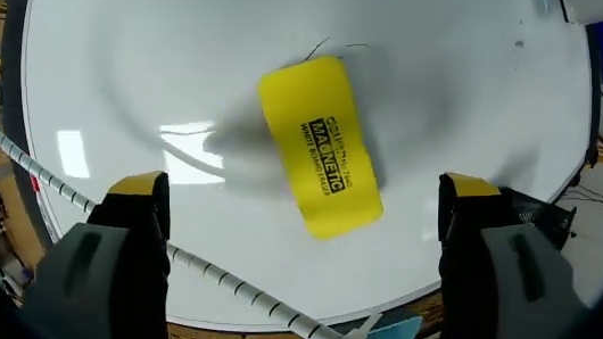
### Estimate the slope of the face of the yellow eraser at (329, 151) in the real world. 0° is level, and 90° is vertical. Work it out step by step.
Normal (right, down, forward): (0.00, 0.33, -0.94)
Up: (0.06, 0.34, -0.94)
Result: 4°.

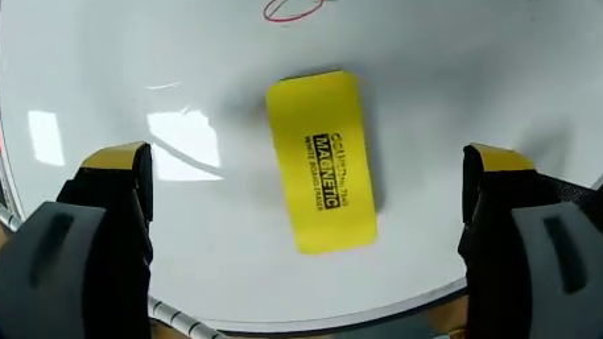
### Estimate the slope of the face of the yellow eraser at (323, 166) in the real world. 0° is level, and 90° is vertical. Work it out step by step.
Normal (right, down, forward): (0.01, 0.32, -0.95)
Up: (0.01, 0.32, -0.95)
Result: 0°.

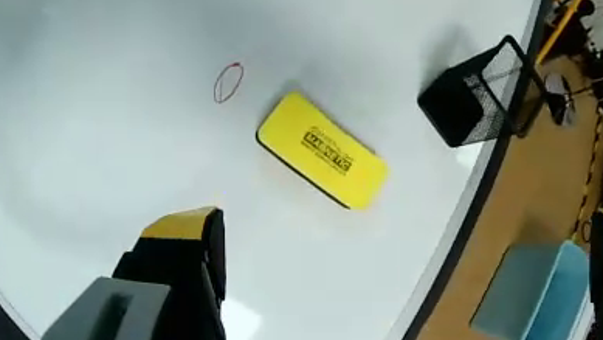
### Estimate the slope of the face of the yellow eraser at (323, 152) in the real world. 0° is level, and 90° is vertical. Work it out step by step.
Normal (right, down, forward): (0.25, -0.03, -0.97)
Up: (0.25, -0.04, -0.97)
Result: 1°.

